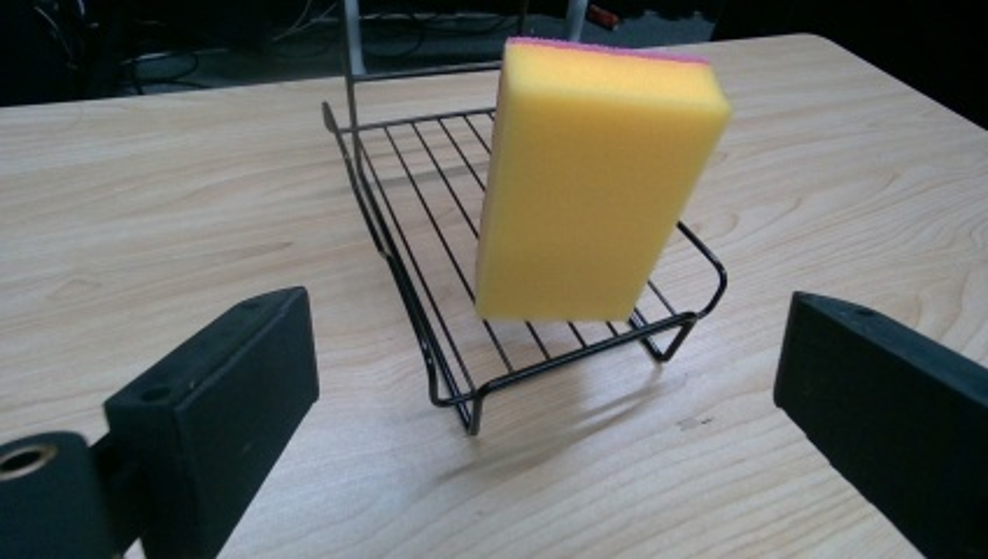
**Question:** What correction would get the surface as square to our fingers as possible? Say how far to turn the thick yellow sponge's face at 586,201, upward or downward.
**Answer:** turn it up by 30°

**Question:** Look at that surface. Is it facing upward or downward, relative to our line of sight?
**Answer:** down

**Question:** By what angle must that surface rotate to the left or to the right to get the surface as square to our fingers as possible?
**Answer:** turn it left by 4°

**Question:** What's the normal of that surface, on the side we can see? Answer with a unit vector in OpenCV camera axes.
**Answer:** [0.06, 0.74, -0.67]

